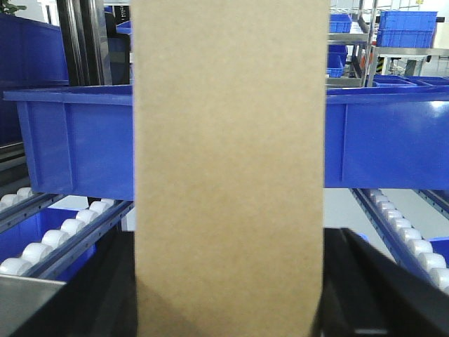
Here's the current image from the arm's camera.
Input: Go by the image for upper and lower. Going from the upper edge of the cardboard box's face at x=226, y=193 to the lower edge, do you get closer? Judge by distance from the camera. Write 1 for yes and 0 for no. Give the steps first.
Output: Normal (right, down, forward): [0.00, 0.16, -0.99]
Result: 0
